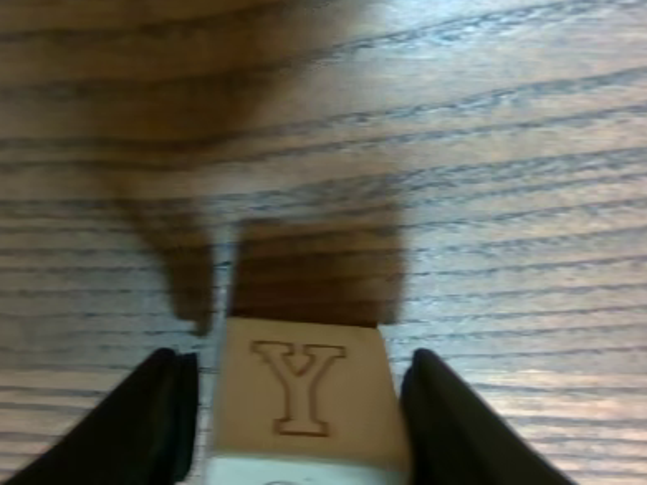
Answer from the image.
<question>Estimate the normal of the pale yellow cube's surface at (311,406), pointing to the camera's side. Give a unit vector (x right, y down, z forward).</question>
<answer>[0.18, -0.87, -0.46]</answer>
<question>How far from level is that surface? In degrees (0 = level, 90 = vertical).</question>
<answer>86°</answer>
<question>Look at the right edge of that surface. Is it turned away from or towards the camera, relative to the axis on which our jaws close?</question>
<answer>Away</answer>
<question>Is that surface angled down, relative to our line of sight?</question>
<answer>No</answer>
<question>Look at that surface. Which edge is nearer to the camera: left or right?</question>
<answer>Left</answer>
